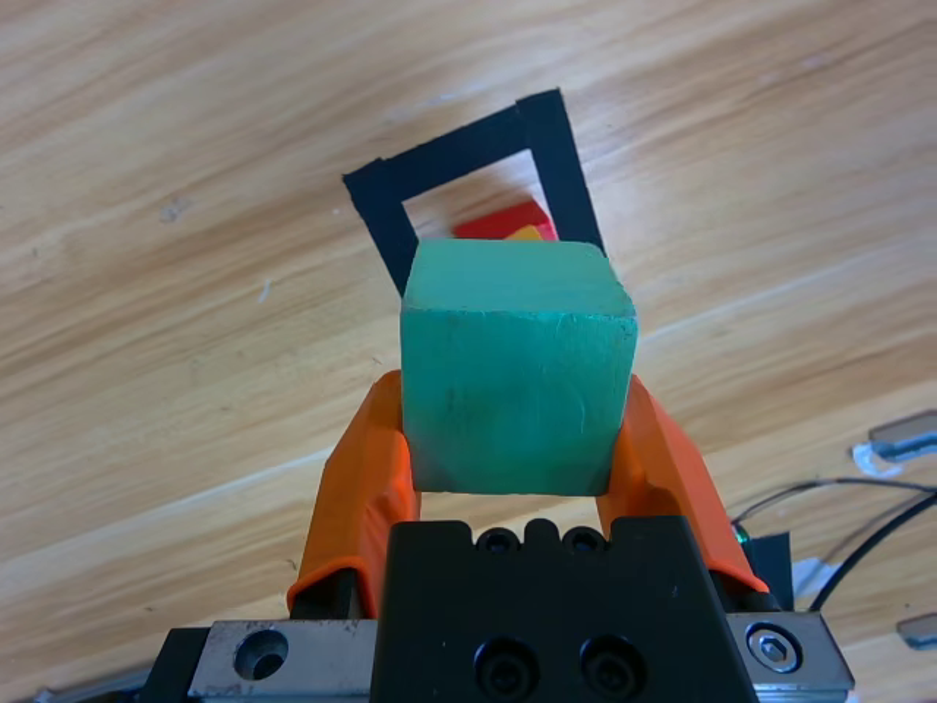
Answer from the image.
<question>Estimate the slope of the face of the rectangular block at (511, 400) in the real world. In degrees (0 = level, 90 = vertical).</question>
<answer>6°</answer>
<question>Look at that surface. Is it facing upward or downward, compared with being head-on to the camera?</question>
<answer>downward</answer>
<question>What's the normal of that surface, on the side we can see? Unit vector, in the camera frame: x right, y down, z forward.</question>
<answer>[-0.04, 0.49, -0.87]</answer>
